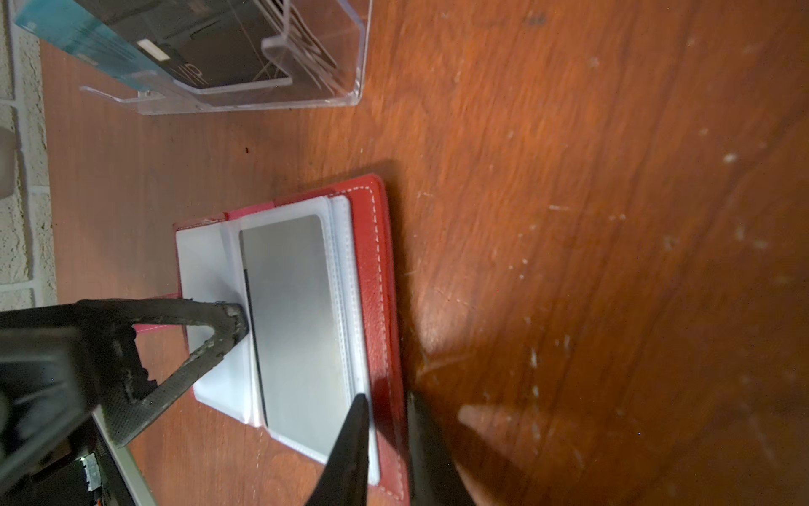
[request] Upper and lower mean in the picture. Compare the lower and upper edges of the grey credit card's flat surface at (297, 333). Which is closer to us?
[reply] The upper edge.
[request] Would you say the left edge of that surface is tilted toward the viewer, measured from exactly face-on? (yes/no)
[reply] No.
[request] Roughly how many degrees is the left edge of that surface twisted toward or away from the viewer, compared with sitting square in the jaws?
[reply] Away from the viewer by 35°.
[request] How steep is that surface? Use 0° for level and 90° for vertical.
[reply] 2°.
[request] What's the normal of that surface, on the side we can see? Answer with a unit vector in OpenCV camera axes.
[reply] (-0.52, 0.13, -0.84)
